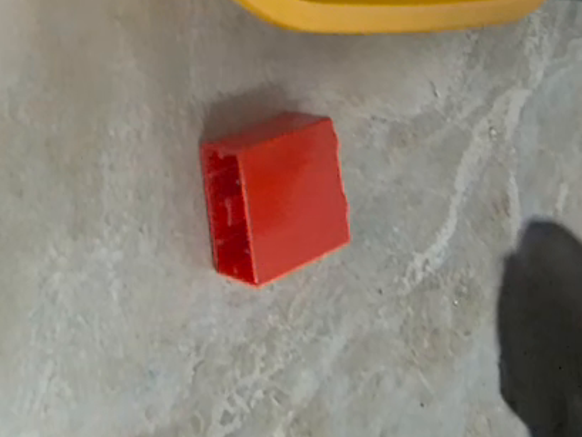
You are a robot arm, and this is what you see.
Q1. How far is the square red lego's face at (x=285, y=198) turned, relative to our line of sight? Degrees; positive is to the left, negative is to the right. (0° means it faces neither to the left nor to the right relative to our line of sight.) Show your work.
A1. Normal (right, down, forward): x=0.73, y=0.13, z=-0.67
Result: -47

